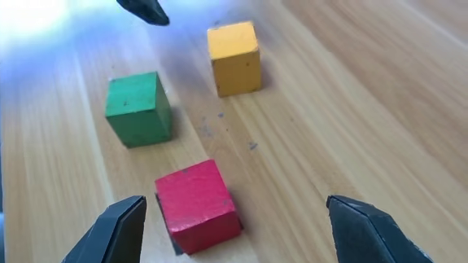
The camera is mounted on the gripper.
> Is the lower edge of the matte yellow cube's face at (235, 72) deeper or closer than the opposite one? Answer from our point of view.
deeper
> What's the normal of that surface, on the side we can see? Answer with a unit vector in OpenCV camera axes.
x=0.11, y=0.73, z=-0.68
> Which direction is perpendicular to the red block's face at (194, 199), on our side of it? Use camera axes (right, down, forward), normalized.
x=-0.10, y=-0.63, z=-0.77
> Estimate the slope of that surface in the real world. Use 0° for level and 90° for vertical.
2 degrees
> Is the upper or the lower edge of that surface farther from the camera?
upper
